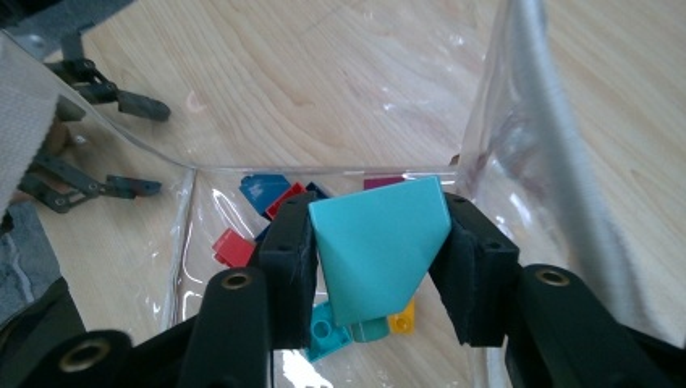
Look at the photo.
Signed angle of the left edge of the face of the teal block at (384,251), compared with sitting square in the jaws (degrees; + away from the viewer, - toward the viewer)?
0
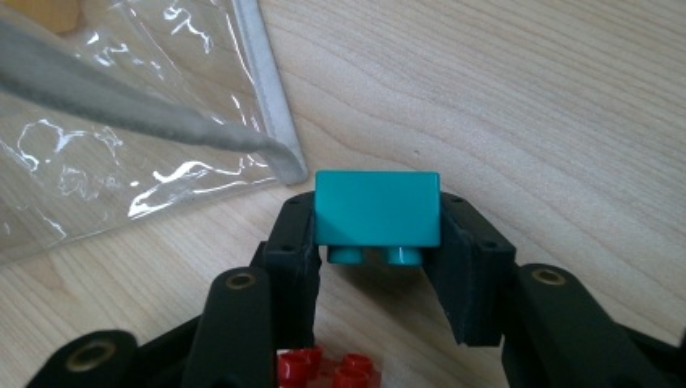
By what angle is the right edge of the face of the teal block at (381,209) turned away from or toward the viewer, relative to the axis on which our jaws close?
4 degrees toward the viewer
